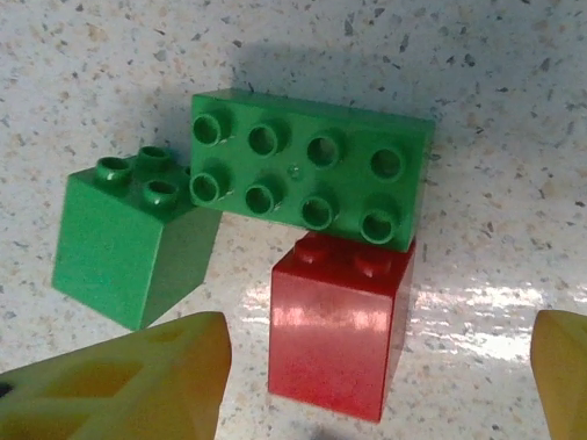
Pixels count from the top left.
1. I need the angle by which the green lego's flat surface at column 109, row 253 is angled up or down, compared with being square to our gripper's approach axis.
Up by 13°.
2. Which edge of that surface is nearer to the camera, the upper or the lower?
Upper.
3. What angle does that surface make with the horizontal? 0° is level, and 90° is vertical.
0°.
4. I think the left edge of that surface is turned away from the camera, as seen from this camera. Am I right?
Yes.
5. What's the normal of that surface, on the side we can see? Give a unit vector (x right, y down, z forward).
x=-0.40, y=0.33, z=-0.85
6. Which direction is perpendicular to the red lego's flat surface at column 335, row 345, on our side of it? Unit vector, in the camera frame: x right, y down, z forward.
x=-0.39, y=0.34, z=-0.85
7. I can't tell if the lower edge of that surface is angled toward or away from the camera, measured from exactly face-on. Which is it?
Away.
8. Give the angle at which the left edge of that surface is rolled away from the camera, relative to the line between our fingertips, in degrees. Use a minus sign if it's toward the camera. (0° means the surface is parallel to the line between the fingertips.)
13
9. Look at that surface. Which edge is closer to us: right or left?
Right.
